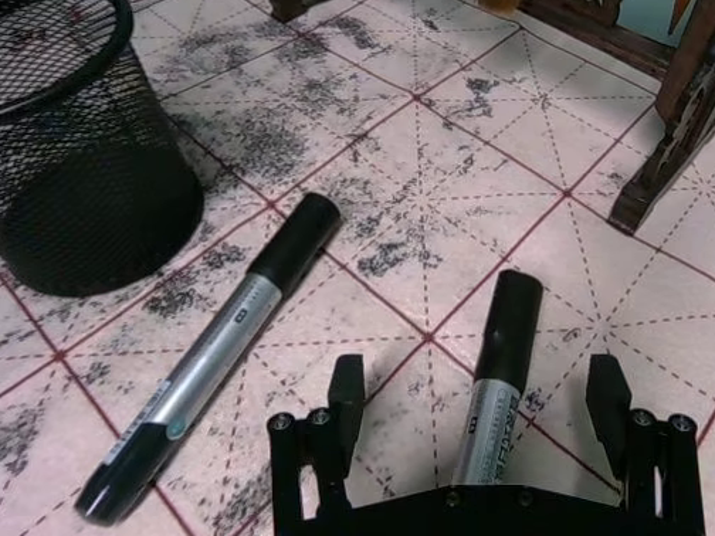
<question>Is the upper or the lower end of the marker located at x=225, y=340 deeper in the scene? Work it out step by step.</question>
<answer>Ends: lower x=90, y=521; upper x=329, y=201
Axis, upper to lower (right, down, forward): (-0.48, 0.76, -0.43)
Result: upper</answer>
